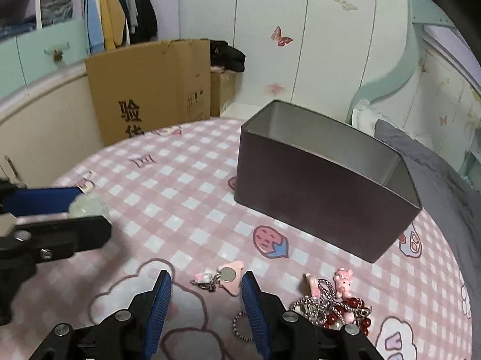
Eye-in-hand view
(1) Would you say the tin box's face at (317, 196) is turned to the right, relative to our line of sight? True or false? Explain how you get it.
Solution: Normal (right, down, forward): [-0.40, 0.54, -0.74]
Result: False
